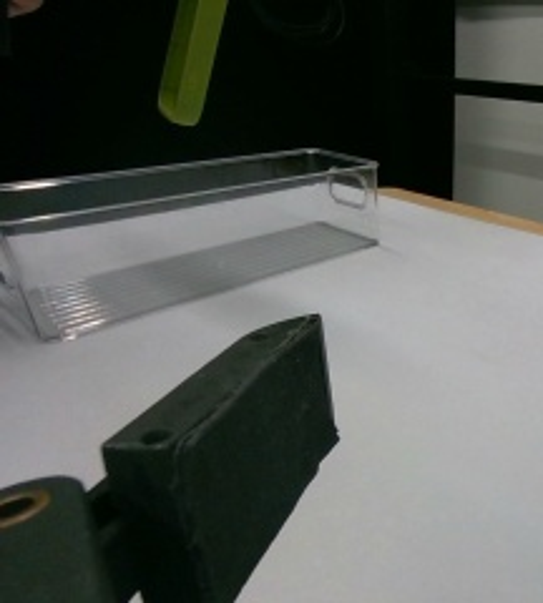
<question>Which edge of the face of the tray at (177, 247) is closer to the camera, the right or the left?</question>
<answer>left</answer>
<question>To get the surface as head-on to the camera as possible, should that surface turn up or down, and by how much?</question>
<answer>turn it 14° up</answer>
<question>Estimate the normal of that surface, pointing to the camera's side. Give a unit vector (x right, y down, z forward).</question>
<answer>(0.51, 0.28, -0.81)</answer>
